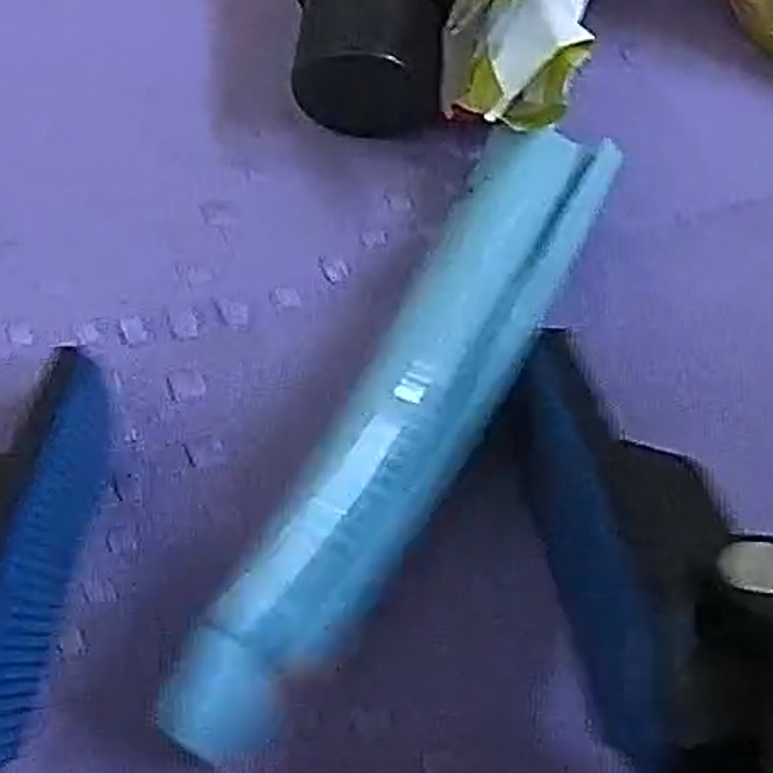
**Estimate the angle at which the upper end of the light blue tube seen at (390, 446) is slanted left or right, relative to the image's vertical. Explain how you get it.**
Ends: upper (572, 121); lower (190, 756)
Result: 31° right

